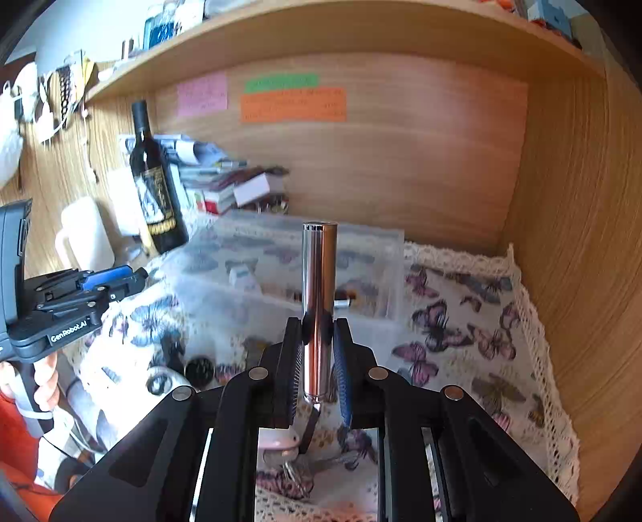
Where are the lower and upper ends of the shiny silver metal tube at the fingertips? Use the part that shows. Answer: [313, 402] and [321, 222]
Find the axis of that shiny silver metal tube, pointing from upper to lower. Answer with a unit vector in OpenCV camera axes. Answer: [-0.04, 0.99, 0.13]
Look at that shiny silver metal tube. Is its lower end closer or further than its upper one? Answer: further
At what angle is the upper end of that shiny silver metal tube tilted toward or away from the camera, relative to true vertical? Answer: away by 28°
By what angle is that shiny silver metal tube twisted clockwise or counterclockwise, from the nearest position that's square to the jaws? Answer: clockwise by 2°
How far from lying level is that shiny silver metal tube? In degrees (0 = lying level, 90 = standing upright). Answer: 62°
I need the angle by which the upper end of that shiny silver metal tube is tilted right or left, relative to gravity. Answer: right by 3°
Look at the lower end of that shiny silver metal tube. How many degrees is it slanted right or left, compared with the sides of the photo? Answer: left by 2°
